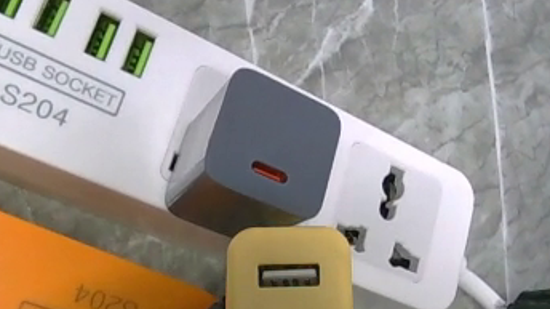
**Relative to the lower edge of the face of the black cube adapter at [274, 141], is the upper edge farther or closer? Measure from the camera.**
farther

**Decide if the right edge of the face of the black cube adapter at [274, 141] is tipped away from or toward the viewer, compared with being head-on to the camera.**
away from the viewer

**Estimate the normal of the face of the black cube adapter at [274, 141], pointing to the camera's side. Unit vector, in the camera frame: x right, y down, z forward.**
x=0.39, y=-0.27, z=-0.88

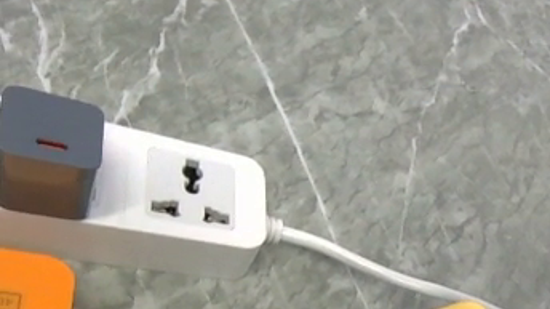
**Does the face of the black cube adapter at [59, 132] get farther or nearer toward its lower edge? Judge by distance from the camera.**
nearer

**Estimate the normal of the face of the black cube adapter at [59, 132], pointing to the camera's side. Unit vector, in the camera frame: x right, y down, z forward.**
x=0.36, y=-0.57, z=-0.74

